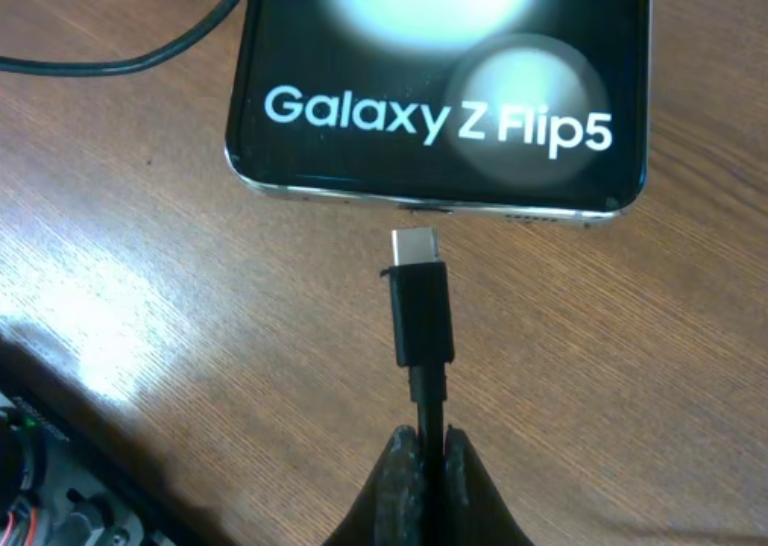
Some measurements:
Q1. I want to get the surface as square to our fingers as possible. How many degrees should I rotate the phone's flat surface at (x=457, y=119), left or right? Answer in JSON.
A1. {"turn": "none", "degrees": 0}

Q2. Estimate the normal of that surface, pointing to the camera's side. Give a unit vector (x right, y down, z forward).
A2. [-0.11, -0.06, -0.99]

